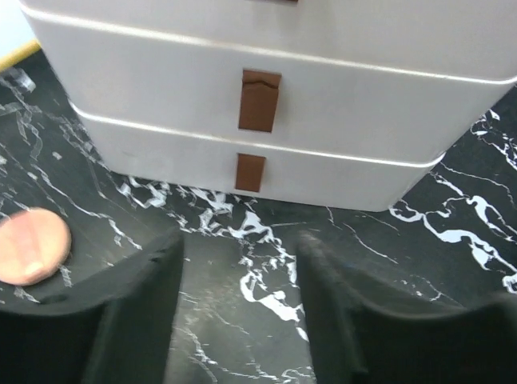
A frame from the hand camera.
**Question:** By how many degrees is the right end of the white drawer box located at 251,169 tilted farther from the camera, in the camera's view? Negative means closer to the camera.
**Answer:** 2

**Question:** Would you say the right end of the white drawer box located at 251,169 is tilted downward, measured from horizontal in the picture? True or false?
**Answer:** true

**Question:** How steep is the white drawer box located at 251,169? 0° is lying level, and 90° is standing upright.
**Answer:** 1 deg

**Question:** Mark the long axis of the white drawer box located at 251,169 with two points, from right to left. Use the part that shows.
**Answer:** 433,197 and 70,142

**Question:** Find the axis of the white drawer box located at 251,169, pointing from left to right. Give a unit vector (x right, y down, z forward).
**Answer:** [0.99, 0.15, 0.06]

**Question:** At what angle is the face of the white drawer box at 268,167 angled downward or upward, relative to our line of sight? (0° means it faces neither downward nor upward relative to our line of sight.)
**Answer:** down by 58 deg

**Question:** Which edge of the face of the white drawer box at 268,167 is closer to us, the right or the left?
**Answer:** right

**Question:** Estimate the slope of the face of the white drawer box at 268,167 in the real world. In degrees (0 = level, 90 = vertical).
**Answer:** 90 deg

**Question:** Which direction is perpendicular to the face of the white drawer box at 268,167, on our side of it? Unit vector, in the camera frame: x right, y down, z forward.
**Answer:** [-0.10, 0.88, -0.47]

